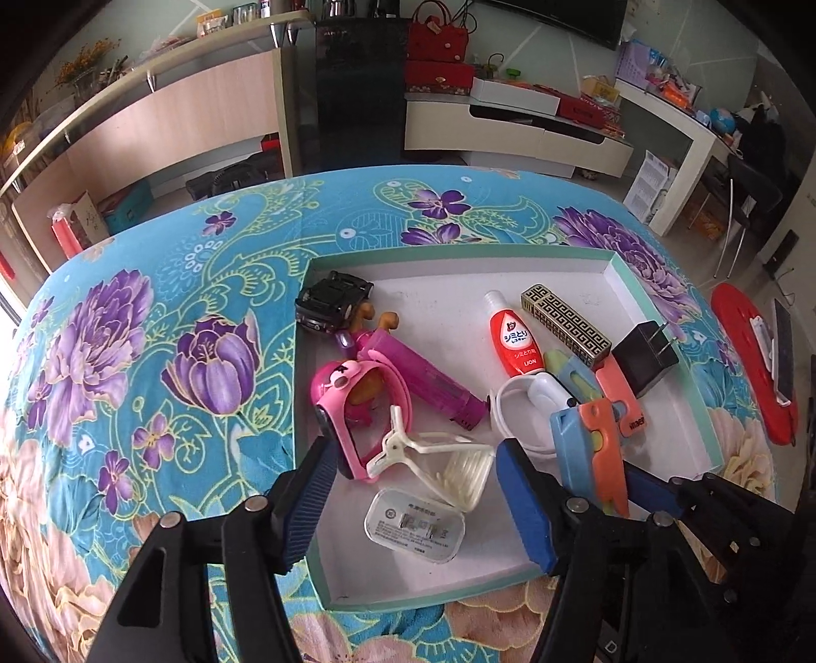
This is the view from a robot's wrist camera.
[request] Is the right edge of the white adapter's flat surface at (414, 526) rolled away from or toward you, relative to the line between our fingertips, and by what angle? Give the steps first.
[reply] Normal (right, down, forward): x=0.04, y=-0.55, z=-0.83
Line between the fingertips: x=1.00, y=0.01, z=-0.01
Result: 2° away.
